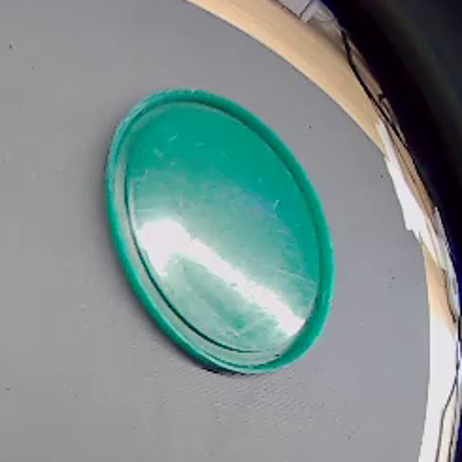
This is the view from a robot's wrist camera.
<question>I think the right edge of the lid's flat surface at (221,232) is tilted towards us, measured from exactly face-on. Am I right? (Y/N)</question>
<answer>N</answer>
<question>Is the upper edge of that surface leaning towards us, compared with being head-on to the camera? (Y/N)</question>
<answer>N</answer>
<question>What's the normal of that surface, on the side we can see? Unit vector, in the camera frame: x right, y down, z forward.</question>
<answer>(0.49, -0.29, -0.82)</answer>
